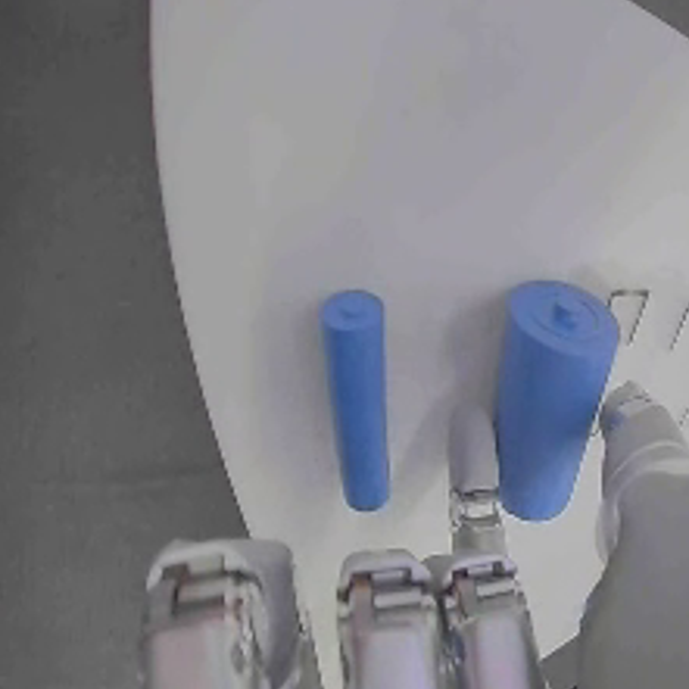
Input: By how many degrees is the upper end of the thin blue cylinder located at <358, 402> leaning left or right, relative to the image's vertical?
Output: left by 5°
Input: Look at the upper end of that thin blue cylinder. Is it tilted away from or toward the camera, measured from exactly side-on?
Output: toward
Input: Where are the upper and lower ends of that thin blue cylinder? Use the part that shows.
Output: <350, 291> and <371, 511>
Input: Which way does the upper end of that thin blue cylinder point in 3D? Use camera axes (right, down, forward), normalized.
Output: x=-0.10, y=-0.85, z=-0.52
